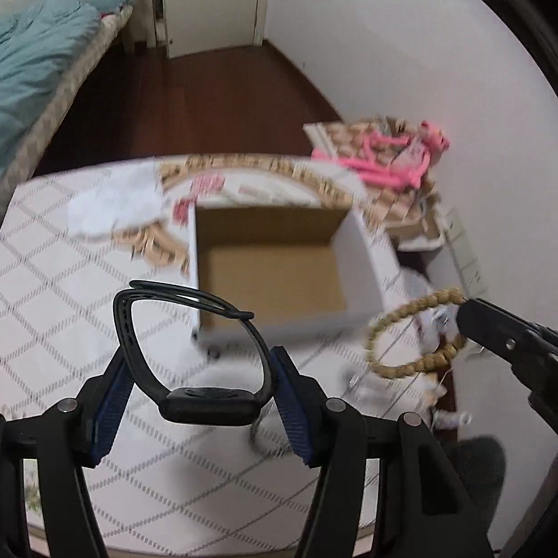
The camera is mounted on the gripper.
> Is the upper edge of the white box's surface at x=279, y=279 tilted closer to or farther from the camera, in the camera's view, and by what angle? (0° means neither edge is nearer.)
Farther by 24°.
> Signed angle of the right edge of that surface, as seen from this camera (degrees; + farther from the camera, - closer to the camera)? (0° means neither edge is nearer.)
16
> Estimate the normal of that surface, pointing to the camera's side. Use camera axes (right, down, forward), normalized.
(0.25, -0.39, -0.89)
